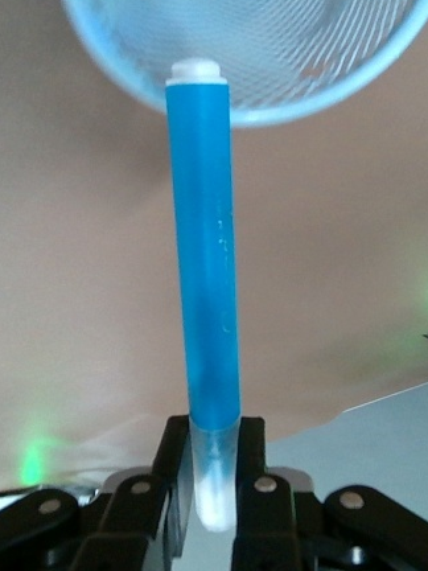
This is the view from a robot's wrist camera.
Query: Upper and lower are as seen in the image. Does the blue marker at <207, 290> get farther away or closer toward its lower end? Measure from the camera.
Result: Farther away
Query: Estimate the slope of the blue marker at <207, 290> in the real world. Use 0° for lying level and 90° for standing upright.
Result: 40 degrees
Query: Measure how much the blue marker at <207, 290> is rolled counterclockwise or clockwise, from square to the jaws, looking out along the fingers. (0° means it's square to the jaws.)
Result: 0 degrees
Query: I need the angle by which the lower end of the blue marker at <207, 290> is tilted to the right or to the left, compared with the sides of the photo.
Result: Right by 3 degrees
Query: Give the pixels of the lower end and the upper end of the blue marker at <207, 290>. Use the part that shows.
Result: <218, 532> and <197, 59>
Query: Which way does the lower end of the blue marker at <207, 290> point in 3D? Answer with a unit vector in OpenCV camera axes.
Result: [0.04, 0.93, 0.36]
